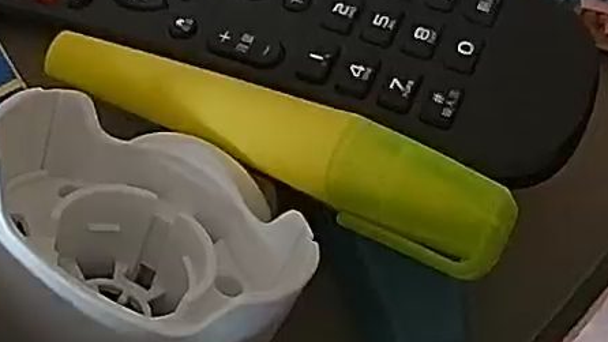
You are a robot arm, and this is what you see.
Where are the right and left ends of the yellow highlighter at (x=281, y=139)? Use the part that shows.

(x=507, y=242) and (x=50, y=44)

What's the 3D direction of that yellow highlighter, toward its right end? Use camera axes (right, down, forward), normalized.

x=0.84, y=0.37, z=-0.40

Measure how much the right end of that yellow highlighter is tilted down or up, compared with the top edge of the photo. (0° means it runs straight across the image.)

Down by 23°

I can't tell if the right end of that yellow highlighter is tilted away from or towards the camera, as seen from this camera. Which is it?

Towards the camera

